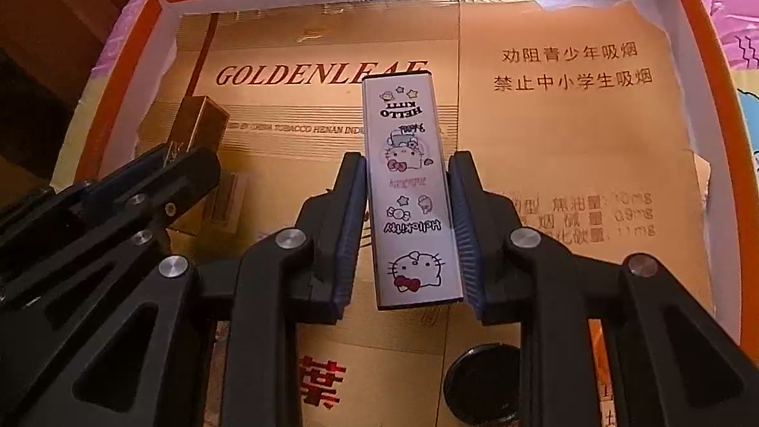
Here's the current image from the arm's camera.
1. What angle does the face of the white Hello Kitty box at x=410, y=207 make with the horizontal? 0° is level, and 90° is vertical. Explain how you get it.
Normal (right, down, forward): x=-0.13, y=-0.23, z=-0.96
Up: x=-0.25, y=-0.21, z=-0.95
Result: 7°
